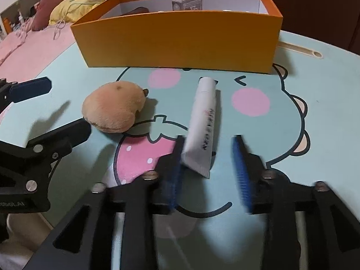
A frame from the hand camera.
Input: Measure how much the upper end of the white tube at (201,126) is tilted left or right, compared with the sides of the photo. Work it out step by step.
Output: Ends: upper (208,77); lower (194,176)
Result: 8 degrees right
